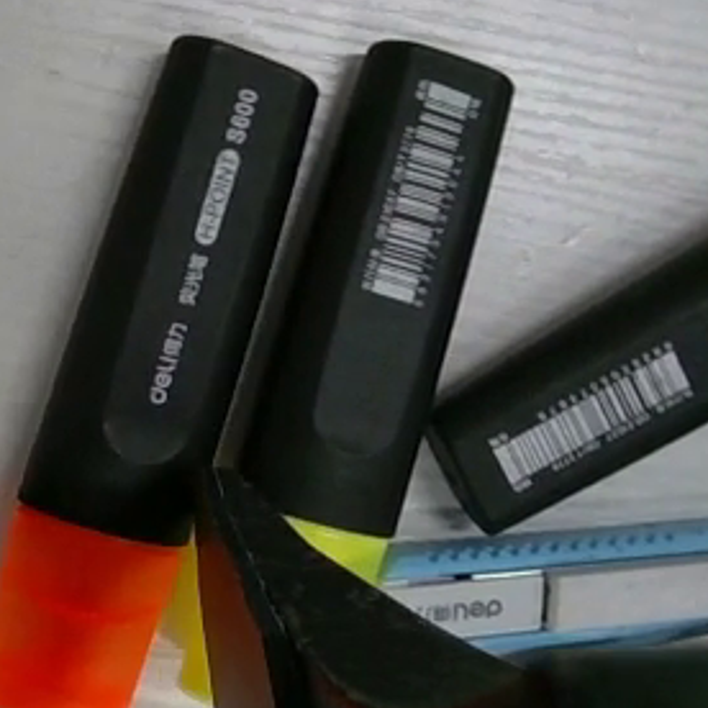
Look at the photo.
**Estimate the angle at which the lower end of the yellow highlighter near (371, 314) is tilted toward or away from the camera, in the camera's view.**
Toward by 4°

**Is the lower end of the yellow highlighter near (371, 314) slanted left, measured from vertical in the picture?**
Yep

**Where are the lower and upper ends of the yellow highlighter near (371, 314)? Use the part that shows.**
(306, 565) and (439, 48)

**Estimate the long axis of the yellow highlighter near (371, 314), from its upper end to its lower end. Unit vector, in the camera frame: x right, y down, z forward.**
x=-0.24, y=0.97, z=-0.03

